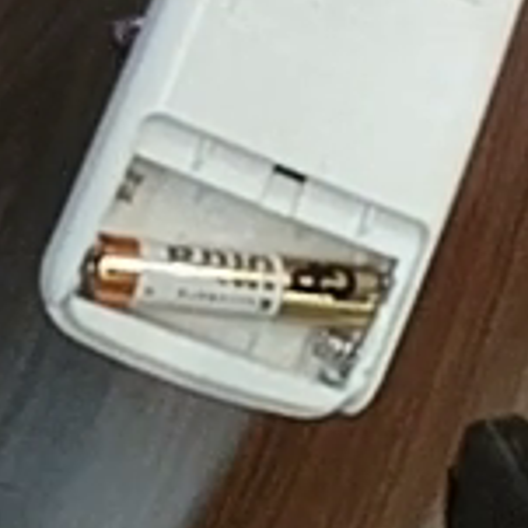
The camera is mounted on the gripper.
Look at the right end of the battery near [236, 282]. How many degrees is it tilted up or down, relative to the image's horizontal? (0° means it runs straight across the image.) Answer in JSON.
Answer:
{"direction": "down", "degrees": 5}
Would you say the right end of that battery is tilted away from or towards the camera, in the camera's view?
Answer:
Away.
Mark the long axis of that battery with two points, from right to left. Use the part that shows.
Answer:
[388, 293] and [85, 267]
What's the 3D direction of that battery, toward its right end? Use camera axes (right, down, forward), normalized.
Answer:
x=0.93, y=0.09, z=0.37
